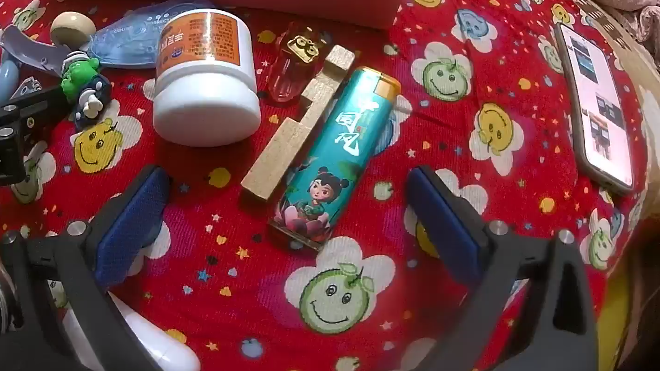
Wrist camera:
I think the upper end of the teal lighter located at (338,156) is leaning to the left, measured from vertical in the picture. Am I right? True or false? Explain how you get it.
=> Ends: upper (379,71); lower (292,238)
Result: False.
